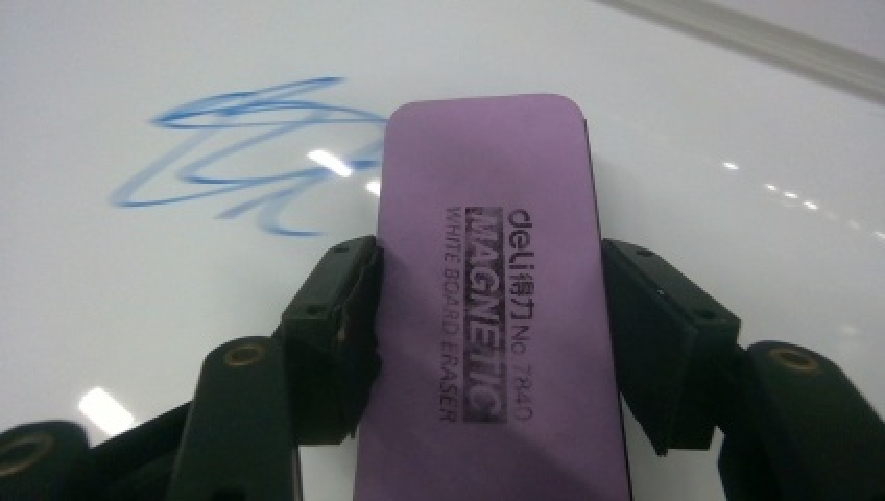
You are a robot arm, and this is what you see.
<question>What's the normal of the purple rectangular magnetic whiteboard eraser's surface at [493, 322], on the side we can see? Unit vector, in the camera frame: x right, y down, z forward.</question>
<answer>(-0.08, -0.32, -0.94)</answer>
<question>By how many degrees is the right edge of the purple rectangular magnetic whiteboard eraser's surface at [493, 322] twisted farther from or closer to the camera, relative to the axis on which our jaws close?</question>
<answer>Closer by 5°</answer>
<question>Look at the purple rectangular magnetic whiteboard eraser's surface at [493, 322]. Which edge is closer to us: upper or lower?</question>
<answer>Lower</answer>
